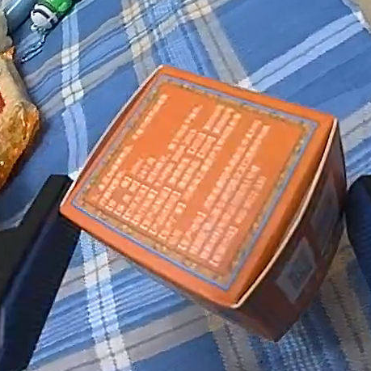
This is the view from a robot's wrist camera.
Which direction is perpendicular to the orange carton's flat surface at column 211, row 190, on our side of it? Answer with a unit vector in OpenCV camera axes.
[-0.33, -0.40, -0.86]
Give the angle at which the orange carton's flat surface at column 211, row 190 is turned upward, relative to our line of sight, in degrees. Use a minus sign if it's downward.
24
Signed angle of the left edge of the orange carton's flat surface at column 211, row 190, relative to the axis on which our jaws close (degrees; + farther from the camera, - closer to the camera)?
17
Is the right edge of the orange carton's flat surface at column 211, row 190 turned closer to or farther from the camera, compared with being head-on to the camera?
closer to the camera
